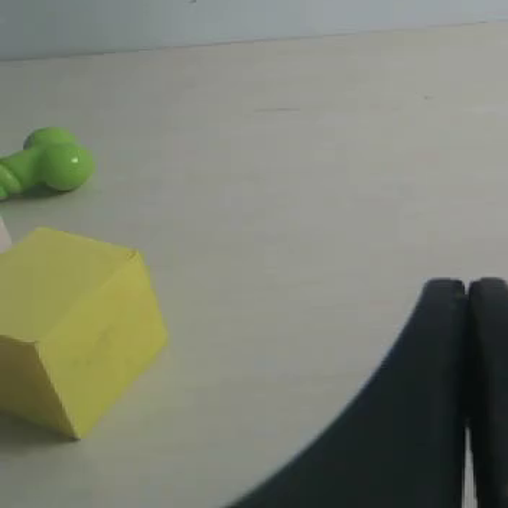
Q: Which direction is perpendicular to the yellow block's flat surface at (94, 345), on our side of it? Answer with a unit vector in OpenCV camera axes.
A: (0.83, 0.22, -0.51)
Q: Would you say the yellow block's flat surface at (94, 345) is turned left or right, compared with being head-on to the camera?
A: right
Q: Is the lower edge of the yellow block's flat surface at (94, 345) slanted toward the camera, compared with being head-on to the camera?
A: no
